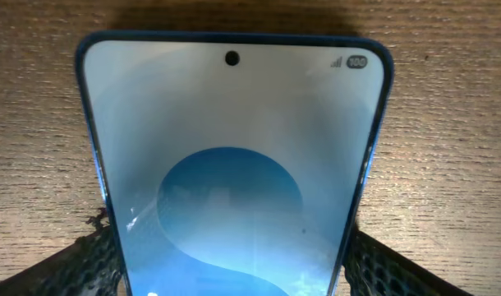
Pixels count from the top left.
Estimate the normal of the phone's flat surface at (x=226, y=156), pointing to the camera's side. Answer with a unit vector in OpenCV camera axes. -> x=0.04, y=0.40, z=-0.91
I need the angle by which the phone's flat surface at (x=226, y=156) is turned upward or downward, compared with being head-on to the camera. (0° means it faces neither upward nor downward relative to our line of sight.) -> 26 deg downward
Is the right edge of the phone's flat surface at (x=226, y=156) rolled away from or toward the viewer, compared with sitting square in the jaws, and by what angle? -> 0 deg
